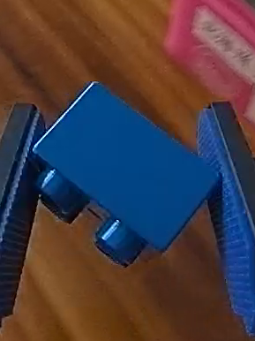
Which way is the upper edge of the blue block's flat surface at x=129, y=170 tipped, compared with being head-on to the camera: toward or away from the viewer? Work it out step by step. Normal (right, down, forward): (0.07, -0.27, -0.96)
Result: Away
